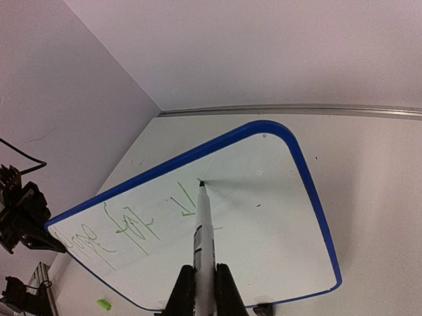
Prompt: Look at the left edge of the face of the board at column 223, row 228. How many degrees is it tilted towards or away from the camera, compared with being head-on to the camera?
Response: 11 degrees away from the camera.

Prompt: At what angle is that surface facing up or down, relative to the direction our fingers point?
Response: 5 degrees down.

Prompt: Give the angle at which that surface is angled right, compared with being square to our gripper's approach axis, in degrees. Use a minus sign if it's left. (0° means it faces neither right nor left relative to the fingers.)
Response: -11

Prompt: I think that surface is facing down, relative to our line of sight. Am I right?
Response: Yes.

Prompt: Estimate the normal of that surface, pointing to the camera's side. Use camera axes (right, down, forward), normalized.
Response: (-0.17, 0.51, -0.84)

